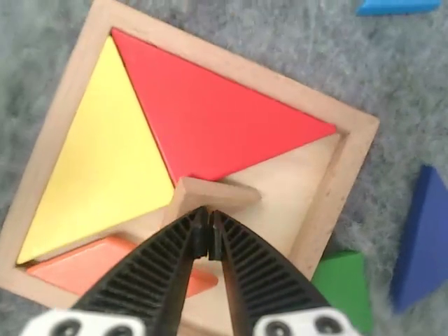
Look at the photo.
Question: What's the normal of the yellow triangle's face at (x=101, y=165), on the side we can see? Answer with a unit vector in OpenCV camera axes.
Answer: x=0.03, y=0.08, z=-1.00

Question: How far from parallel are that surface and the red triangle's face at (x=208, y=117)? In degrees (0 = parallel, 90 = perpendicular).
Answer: 2°.

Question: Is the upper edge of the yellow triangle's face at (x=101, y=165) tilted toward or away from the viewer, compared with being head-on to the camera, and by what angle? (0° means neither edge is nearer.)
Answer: Toward the viewer by 4°.

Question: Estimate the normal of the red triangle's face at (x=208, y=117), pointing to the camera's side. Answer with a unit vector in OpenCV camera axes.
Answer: x=0.07, y=0.08, z=-0.99

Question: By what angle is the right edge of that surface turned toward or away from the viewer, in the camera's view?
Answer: Away from the viewer by 1°.

